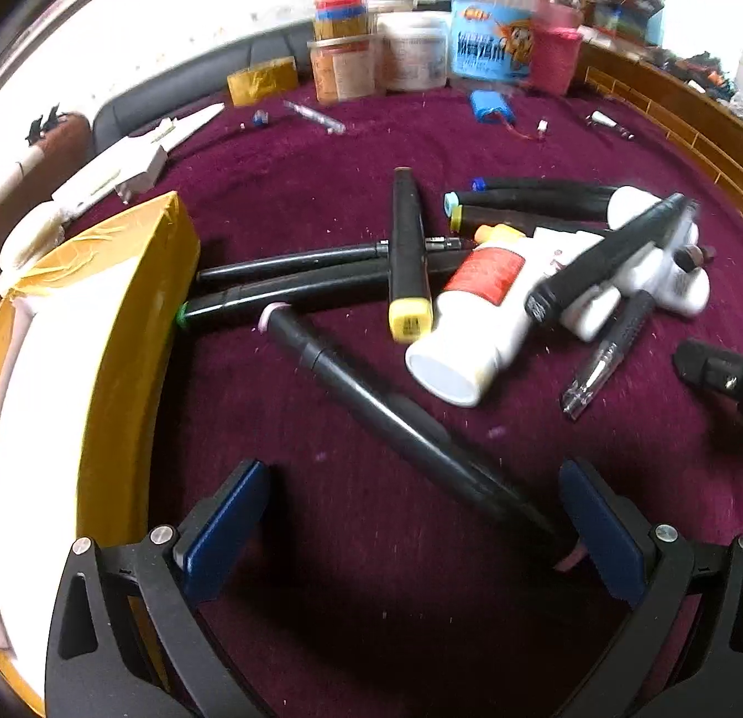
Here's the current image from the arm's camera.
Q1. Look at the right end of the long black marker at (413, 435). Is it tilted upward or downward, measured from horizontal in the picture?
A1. downward

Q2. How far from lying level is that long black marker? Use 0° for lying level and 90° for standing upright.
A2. 2°

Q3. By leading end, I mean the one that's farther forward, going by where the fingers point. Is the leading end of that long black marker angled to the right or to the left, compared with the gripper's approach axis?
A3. to the left

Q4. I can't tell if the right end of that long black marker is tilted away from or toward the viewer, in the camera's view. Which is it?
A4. toward the viewer

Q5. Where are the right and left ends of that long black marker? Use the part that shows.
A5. (568, 552) and (265, 308)

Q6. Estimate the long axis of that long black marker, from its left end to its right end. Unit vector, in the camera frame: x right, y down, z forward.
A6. x=0.73, y=0.57, z=-0.38

